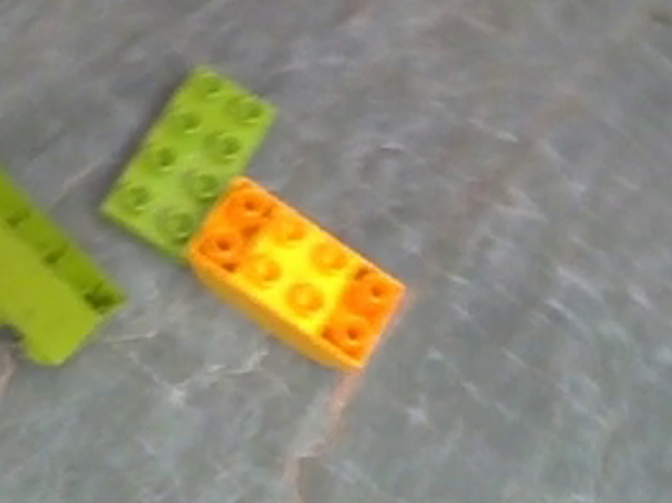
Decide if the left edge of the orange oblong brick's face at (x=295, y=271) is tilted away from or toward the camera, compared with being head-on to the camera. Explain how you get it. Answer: Normal (right, down, forward): (0.28, -0.24, -0.93)
Result: toward the camera
